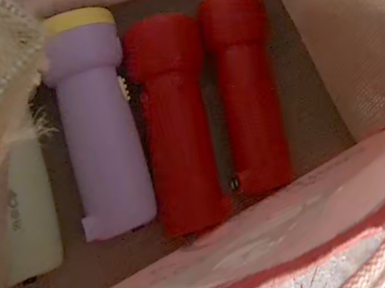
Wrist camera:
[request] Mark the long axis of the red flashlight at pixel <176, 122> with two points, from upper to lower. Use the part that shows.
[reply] <158, 15> and <194, 234>
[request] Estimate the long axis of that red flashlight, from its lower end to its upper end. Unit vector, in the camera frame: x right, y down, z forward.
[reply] [-0.21, -0.98, 0.00]
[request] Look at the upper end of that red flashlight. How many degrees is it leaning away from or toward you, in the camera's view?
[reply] 2° away.
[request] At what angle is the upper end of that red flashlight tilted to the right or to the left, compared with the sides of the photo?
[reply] 9° left.
